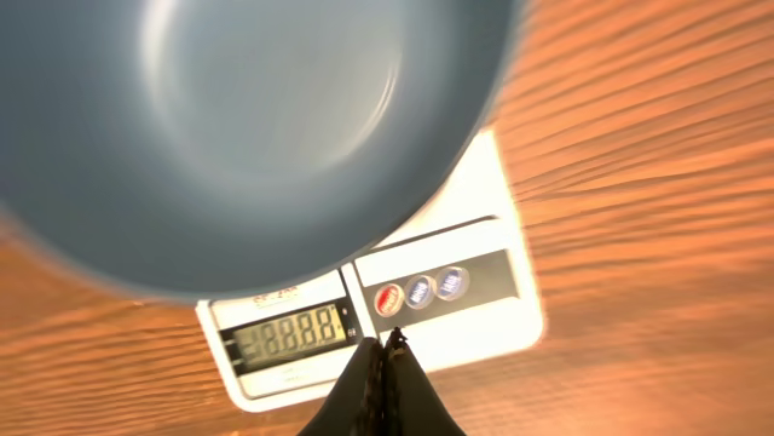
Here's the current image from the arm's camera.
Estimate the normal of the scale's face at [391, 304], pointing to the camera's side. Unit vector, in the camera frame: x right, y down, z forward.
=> [-0.09, 0.14, -0.99]
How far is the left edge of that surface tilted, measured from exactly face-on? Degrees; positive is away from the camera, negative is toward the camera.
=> 5
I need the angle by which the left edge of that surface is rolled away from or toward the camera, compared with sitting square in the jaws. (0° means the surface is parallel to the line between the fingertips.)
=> away by 5°
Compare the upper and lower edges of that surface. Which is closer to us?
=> upper
